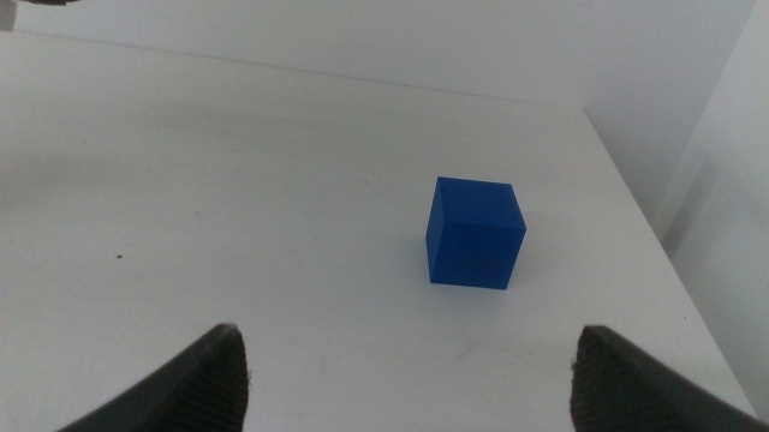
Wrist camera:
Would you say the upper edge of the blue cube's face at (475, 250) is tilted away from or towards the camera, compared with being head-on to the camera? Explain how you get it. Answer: Normal (right, down, forward): x=-0.02, y=0.63, z=-0.78
Result: towards
